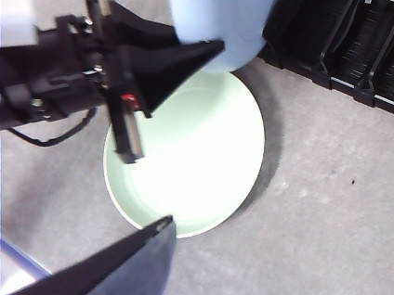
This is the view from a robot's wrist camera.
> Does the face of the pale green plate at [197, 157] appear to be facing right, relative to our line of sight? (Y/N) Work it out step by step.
Normal (right, down, forward): [-0.49, -0.18, -0.85]
Result: N
